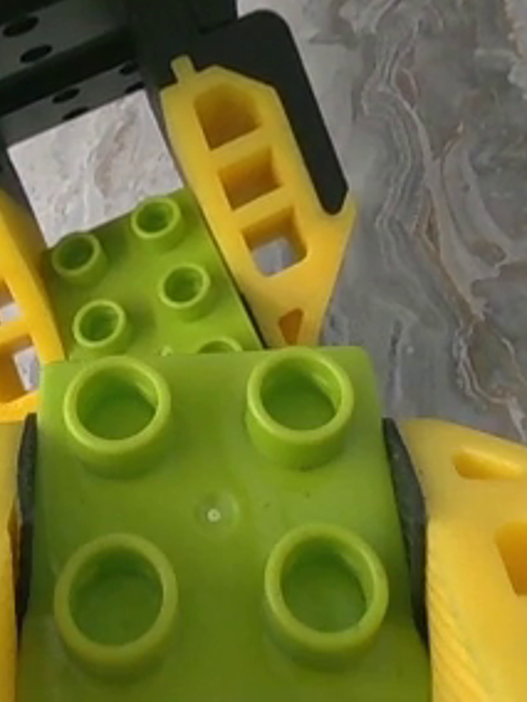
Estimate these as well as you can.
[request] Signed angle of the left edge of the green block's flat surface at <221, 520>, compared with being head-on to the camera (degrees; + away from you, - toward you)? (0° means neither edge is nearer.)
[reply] 3
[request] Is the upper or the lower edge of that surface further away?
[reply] the upper edge
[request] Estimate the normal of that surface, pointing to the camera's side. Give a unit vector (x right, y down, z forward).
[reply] (-0.02, -0.50, -0.87)
